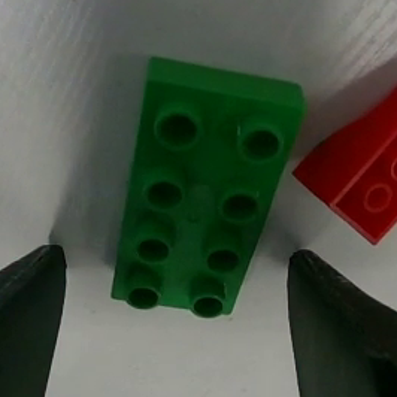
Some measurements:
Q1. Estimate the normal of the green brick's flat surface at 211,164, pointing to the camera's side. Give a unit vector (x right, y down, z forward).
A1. x=0.00, y=0.63, z=-0.78

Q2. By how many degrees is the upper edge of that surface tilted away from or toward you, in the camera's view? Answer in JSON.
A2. {"direction": "toward", "degrees": 36}

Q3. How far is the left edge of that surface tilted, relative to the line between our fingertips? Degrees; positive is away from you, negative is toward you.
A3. 0

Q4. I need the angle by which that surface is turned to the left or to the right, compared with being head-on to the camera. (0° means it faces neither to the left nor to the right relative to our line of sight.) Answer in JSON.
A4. {"direction": "right", "degrees": 1}

